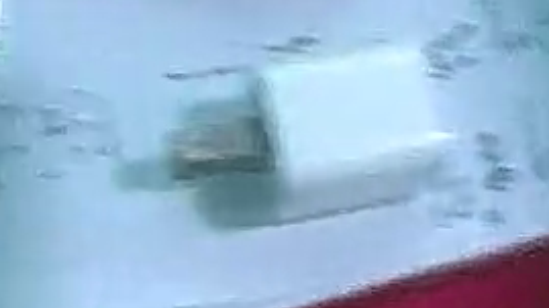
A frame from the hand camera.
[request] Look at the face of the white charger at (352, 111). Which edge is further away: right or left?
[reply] right
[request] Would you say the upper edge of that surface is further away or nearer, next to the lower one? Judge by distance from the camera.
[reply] further away
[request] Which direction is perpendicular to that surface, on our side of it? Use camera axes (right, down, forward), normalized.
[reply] [0.12, -0.31, -0.94]
